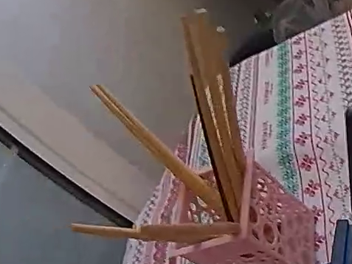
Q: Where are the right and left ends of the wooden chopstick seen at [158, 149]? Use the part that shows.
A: [226, 210] and [93, 85]
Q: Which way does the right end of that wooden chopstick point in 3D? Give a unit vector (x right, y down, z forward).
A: (0.73, 0.66, -0.21)
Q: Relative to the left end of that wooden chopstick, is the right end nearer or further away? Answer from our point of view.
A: Nearer.
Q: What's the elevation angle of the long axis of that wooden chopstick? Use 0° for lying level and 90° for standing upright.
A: 50 degrees.
